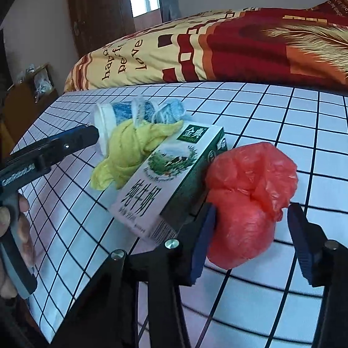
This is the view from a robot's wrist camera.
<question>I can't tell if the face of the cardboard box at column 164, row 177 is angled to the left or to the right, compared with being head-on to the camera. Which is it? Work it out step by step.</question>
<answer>Normal (right, down, forward): (-0.32, -0.64, -0.70)
Result: left</answer>
